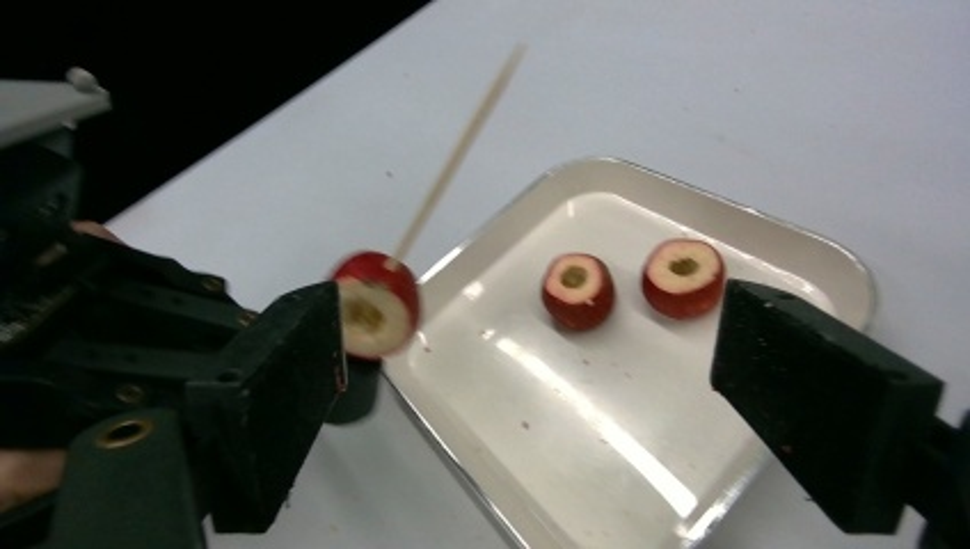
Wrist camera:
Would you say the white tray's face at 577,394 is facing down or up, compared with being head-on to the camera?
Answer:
up
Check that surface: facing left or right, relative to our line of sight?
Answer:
left
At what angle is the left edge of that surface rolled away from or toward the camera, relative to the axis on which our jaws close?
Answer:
20 degrees away
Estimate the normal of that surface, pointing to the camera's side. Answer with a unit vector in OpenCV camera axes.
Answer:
(-0.33, -0.62, -0.71)
